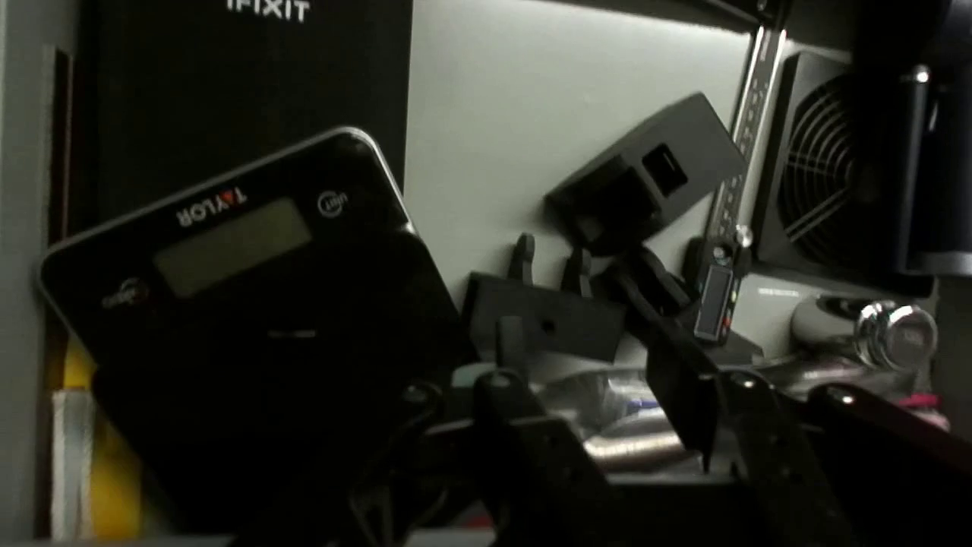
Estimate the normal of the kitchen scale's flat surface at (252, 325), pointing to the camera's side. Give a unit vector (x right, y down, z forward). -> x=0.20, y=0.09, z=-0.98
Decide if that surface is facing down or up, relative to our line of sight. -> down
